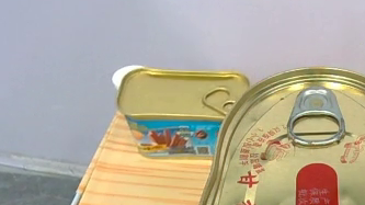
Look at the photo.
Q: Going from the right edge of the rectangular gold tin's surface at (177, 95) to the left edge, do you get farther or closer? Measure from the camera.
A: farther
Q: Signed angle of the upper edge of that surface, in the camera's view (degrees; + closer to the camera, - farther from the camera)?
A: -52
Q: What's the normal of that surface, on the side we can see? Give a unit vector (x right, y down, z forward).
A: x=-0.14, y=-0.77, z=-0.62
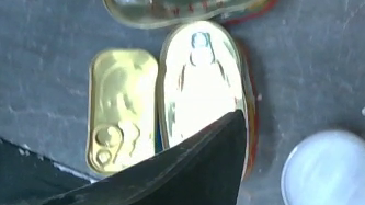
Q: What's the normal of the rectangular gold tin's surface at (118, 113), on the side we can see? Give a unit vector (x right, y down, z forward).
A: x=-0.33, y=-0.01, z=-0.94
